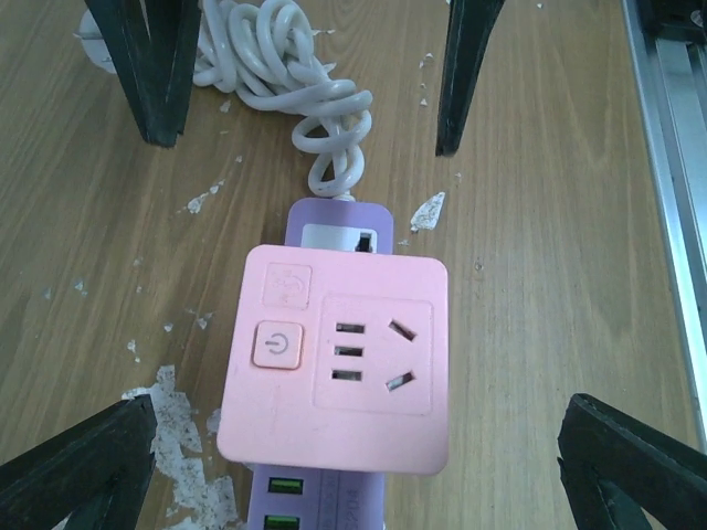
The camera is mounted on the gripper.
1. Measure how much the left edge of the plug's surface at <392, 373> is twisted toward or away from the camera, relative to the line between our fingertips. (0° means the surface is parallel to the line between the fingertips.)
3 degrees toward
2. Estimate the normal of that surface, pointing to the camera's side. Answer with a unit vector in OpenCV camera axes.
(0.05, -0.37, -0.93)
